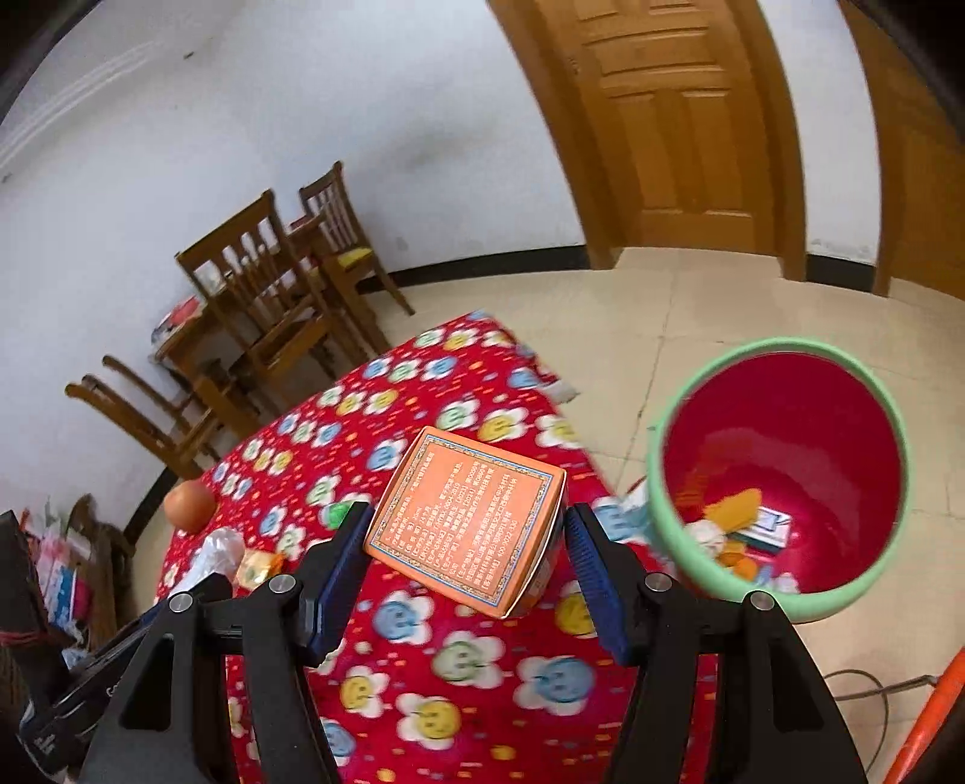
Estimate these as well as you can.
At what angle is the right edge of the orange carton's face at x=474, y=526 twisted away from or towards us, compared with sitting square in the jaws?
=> Towards by 10°
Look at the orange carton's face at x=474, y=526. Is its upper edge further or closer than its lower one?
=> Further
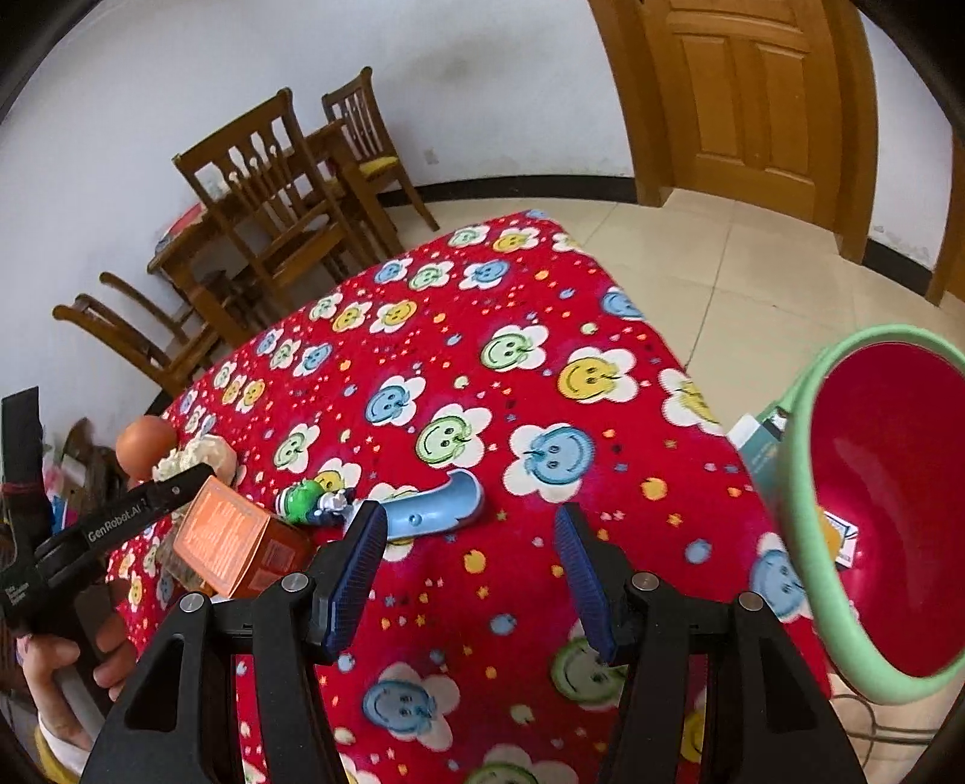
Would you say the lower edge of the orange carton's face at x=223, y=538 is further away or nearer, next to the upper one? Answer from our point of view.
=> Nearer
